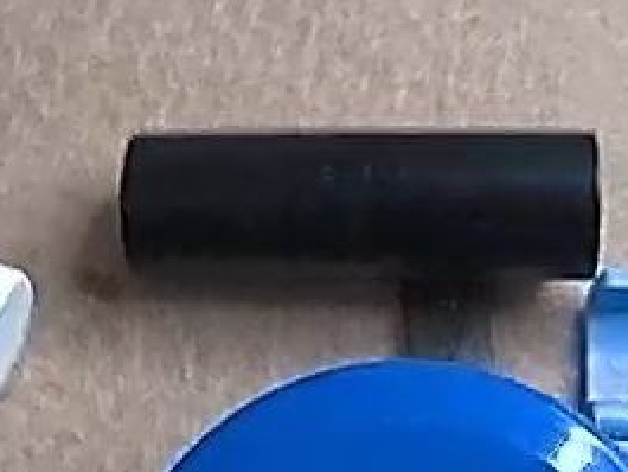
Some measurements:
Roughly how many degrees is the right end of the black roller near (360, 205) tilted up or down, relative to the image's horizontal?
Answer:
Down by 1°
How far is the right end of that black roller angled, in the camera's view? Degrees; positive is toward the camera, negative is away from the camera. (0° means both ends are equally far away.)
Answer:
2
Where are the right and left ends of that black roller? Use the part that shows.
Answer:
(601, 210) and (119, 201)
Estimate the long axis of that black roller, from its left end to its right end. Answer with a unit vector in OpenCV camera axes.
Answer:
x=1.00, y=0.02, z=-0.06
